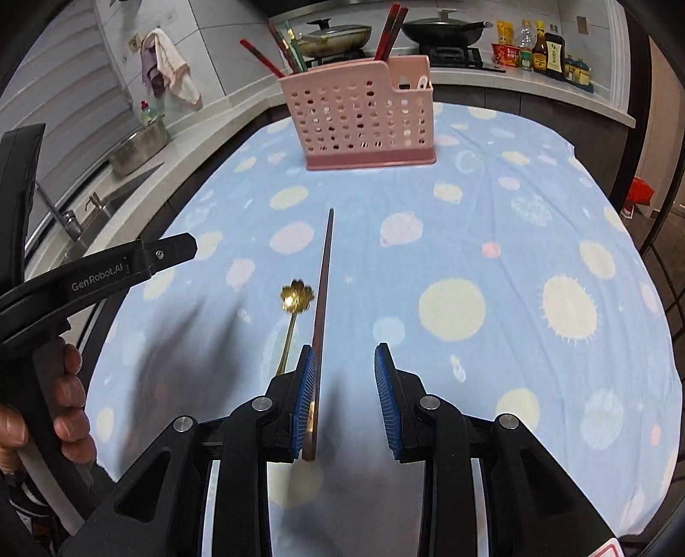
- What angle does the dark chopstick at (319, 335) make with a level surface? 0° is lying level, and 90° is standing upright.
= 1°
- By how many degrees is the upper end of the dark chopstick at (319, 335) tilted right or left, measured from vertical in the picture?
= 4° right
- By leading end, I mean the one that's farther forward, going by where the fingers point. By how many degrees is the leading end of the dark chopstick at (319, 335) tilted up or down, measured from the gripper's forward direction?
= 39° up
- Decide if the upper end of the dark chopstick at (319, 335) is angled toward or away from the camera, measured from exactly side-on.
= away
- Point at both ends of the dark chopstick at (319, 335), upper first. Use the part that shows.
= (331, 208) and (311, 461)
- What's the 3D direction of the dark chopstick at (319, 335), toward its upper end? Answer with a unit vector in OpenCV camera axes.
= [0.03, -0.78, 0.62]
